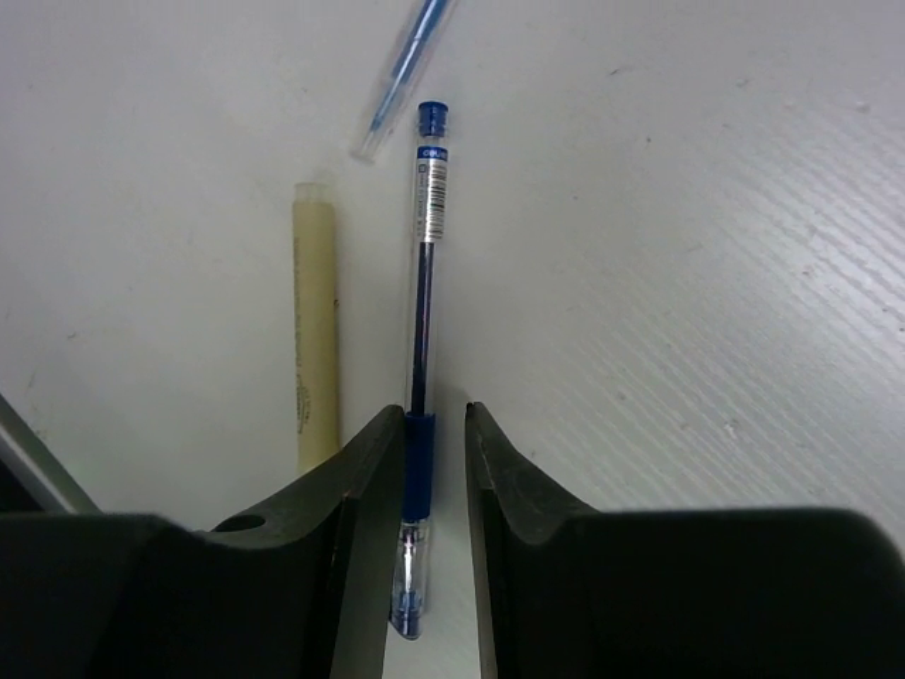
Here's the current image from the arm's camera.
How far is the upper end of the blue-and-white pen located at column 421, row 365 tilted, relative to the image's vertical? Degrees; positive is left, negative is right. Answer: -2
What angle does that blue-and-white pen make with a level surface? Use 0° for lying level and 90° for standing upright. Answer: 4 degrees.
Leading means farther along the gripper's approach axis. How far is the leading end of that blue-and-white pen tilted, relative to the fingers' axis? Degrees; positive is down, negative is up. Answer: -42
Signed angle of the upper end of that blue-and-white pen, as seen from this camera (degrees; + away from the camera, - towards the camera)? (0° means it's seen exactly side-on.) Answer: -5
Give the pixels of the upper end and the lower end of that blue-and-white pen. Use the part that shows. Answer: column 433, row 102 and column 409, row 638
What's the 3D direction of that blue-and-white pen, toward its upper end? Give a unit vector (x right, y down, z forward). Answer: [0.05, -1.00, -0.02]
